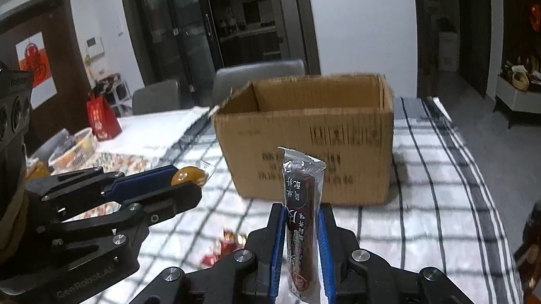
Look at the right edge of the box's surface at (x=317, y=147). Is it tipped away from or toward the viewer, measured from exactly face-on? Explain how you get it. Normal (right, down, forward): [-0.33, 0.58, -0.74]
Result: toward
